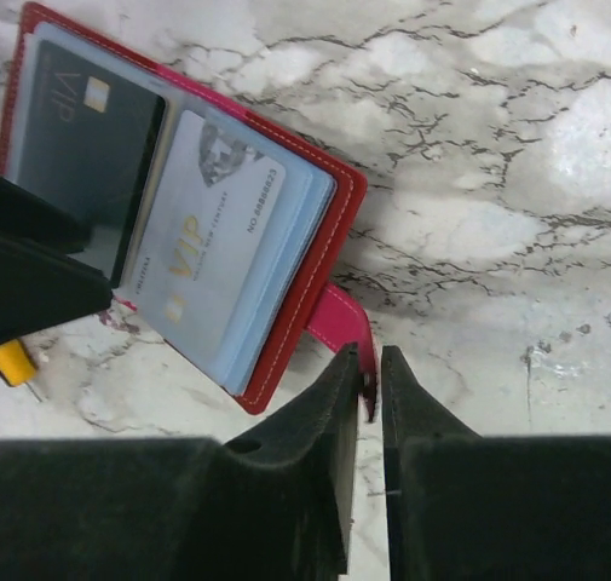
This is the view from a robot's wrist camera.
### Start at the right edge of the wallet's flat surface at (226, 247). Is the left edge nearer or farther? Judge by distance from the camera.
Farther.

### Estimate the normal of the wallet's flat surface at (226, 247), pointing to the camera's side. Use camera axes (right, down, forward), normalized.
(-0.54, 0.13, -0.83)

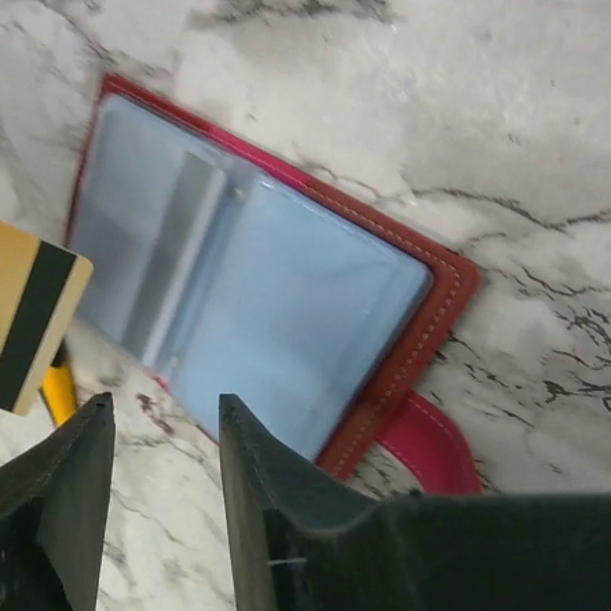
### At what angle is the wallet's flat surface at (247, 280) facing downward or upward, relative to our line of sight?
Downward by 9°.

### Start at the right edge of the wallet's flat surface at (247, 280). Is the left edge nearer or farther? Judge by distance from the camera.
Farther.

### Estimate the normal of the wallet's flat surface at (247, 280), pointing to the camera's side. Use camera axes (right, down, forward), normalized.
(-0.48, 0.16, -0.86)

